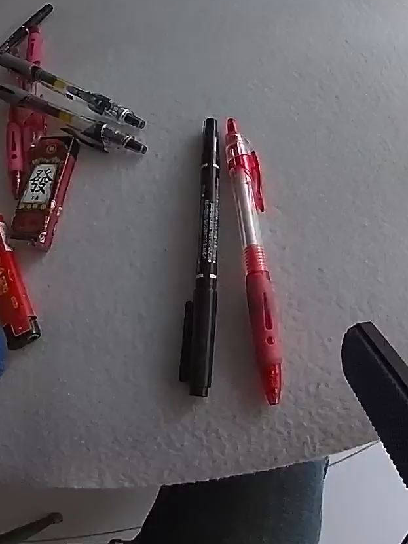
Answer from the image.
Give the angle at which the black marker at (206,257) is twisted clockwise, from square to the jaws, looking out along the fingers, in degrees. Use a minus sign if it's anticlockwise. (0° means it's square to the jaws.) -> 7
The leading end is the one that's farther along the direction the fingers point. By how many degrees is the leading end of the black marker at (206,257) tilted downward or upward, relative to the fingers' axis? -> upward by 48°
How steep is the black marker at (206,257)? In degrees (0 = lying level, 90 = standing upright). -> 1°
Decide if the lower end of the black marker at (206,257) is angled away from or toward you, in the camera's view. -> toward me
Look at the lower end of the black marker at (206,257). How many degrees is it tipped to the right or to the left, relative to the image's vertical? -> to the left by 3°
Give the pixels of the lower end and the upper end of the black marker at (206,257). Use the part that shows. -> (196,397) and (213,117)
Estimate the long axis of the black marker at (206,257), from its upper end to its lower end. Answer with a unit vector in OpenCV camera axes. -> x=-0.06, y=0.95, z=-0.31
